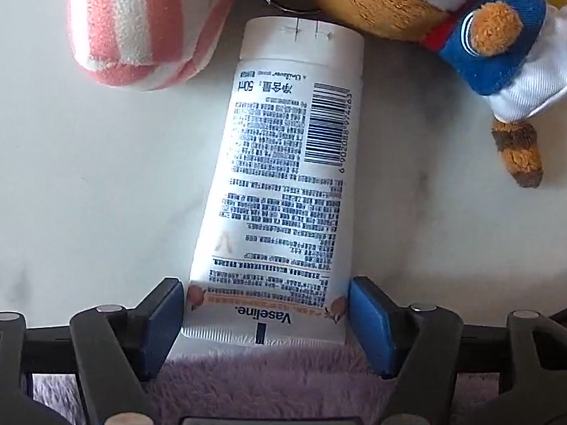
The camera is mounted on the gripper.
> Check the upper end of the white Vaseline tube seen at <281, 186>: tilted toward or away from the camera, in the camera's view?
away from the camera
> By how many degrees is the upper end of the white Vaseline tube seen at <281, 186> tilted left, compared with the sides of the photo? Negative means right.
-9
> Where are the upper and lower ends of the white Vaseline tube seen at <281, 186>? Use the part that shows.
<307, 19> and <254, 353>
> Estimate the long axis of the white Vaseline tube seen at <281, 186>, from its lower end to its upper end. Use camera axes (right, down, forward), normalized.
(0.15, -0.98, 0.15)
